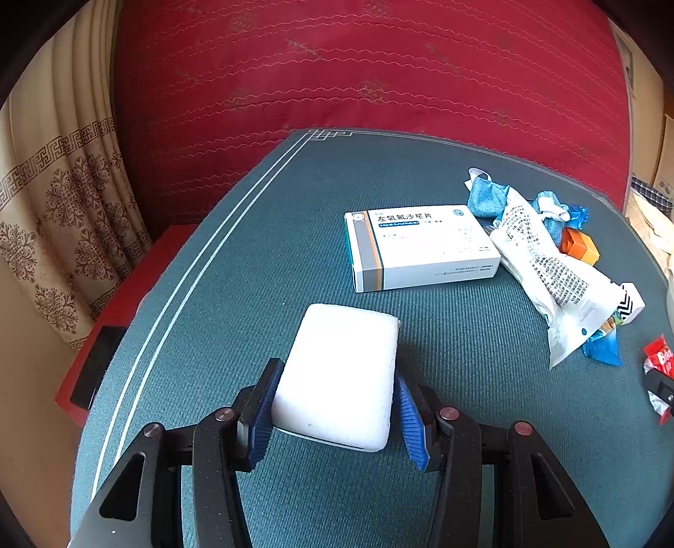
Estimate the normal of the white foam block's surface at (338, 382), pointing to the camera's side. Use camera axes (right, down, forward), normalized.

[0.03, -0.69, -0.72]

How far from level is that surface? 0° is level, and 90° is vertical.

3 degrees

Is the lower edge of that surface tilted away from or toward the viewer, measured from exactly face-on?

Toward the viewer

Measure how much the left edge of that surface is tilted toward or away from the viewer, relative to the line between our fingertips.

1 degree toward the viewer

